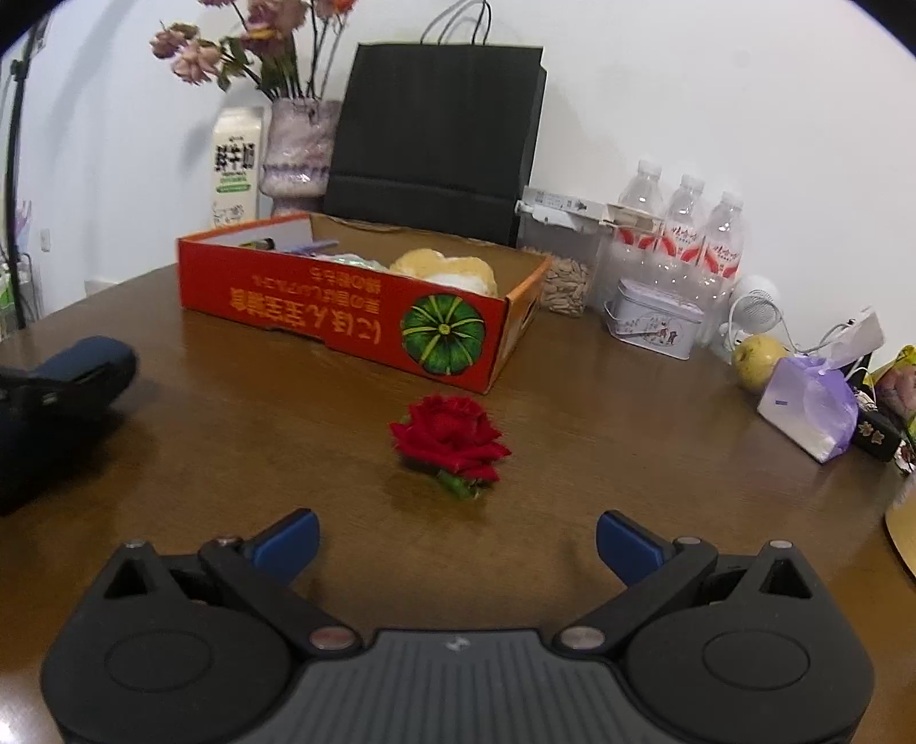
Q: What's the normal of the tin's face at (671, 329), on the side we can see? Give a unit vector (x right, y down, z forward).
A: [-0.17, 0.35, -0.92]
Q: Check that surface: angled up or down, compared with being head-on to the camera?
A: down
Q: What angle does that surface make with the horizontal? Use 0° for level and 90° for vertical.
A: 86°
